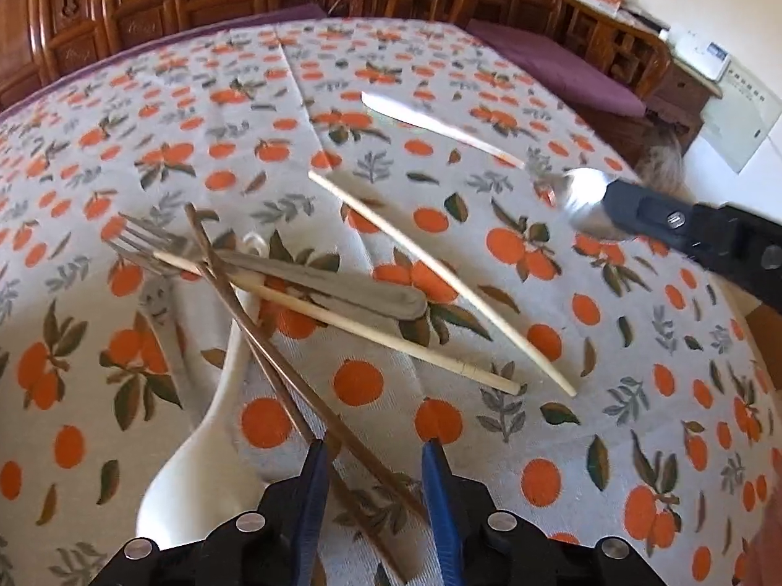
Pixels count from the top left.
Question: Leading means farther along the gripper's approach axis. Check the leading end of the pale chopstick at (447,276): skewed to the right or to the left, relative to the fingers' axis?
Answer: To the left.

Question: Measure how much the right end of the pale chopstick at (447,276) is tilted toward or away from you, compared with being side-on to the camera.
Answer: Toward me by 16 degrees.

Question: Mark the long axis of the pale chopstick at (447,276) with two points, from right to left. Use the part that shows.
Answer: (575,395) and (309,170)

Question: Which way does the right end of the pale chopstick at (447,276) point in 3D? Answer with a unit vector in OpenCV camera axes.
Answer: x=0.71, y=0.63, z=-0.31

